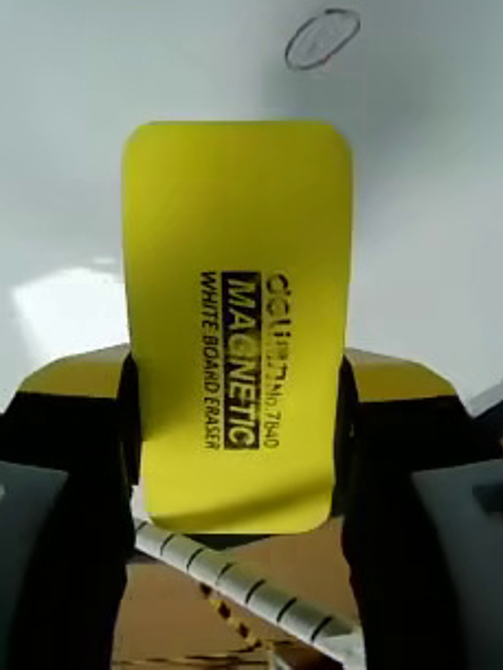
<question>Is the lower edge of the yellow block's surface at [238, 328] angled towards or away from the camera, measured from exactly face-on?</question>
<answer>away</answer>
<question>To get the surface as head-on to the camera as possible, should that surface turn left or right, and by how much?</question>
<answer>turn it 1 degree left</answer>
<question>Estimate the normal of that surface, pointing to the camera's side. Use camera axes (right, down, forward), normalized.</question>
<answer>x=0.04, y=0.36, z=-0.93</answer>
